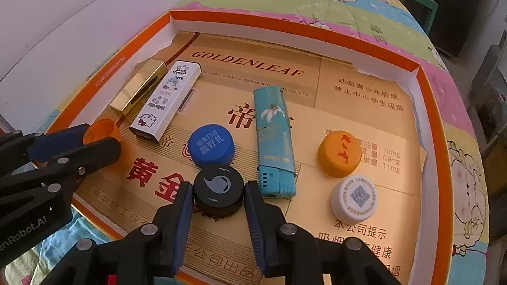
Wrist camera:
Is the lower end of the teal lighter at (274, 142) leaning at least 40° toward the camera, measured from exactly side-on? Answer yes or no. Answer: No
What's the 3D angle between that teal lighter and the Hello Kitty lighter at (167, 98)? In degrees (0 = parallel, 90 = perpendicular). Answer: 21°
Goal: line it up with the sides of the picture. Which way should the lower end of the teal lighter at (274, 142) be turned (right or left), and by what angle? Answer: Turn it left by 5°
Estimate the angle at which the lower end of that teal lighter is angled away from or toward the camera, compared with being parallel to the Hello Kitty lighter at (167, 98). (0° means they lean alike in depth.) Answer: 0°
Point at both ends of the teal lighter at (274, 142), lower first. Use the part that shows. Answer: (277, 199) and (268, 85)
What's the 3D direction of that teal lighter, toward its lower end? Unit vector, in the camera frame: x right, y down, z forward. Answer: x=0.03, y=0.87, z=-0.49
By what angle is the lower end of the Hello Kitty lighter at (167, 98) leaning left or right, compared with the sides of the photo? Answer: Left by 35°
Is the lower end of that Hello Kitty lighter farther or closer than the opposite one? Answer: Closer
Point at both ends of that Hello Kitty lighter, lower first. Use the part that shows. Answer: (141, 137) and (194, 60)
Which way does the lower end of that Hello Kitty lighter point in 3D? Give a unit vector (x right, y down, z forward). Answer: x=-0.33, y=0.83, z=-0.45
